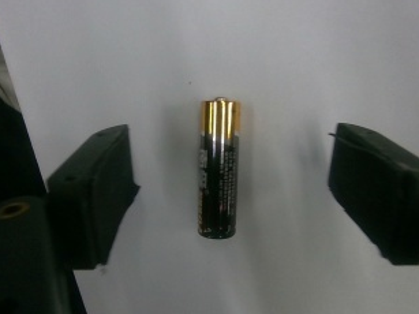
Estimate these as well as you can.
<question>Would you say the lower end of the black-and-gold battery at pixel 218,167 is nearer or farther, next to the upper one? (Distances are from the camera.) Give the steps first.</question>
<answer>Ends: lower 213,238; upper 222,97
Axis, upper to lower (right, down, forward): [-0.06, 0.99, 0.16]
Result: Farther.</answer>
